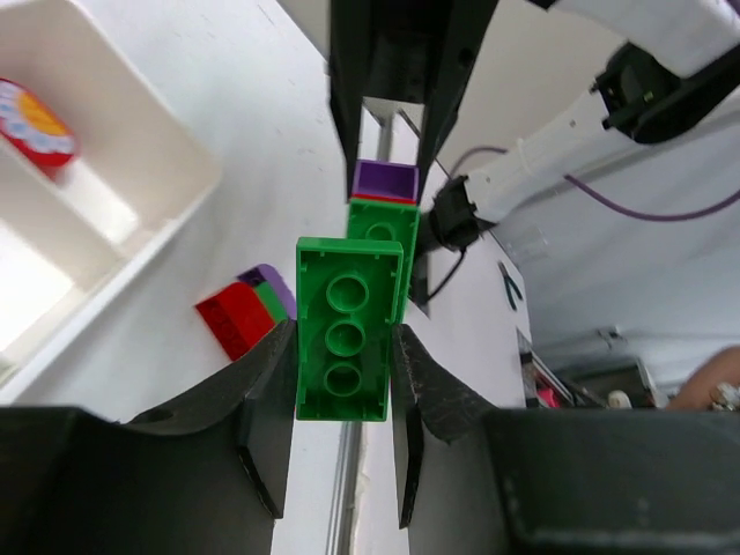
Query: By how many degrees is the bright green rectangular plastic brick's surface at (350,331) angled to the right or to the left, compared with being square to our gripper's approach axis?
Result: right by 3 deg
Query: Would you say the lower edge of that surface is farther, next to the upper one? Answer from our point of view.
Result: yes
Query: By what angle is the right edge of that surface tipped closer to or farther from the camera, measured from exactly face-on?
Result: 0 deg
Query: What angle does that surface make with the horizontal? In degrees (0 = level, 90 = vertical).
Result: 62 deg
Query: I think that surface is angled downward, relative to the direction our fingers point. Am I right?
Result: no
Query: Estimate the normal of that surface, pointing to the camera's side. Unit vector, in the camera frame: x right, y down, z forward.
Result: [0.05, 0.24, -0.97]
